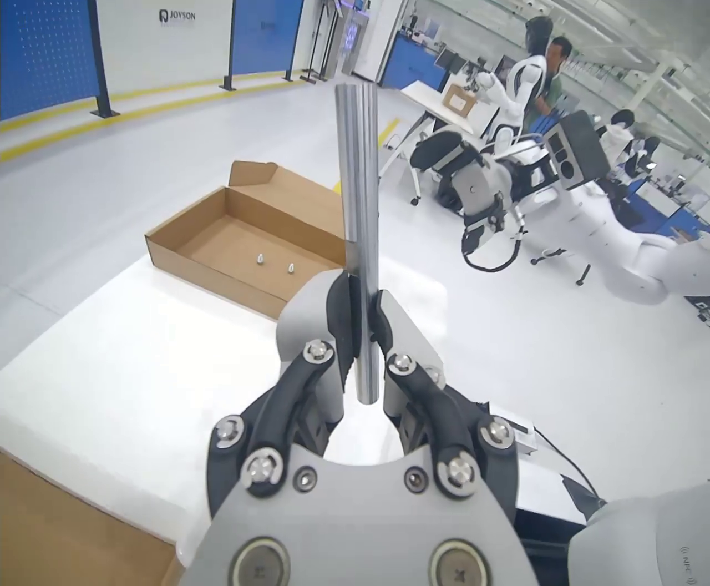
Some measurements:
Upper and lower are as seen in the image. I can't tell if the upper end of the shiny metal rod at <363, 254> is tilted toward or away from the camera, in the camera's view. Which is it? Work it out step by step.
Ends: upper <355, 82>; lower <369, 404>
Axis, lower to upper (right, down, forward): x=-0.05, y=-0.92, z=-0.40
Result: toward
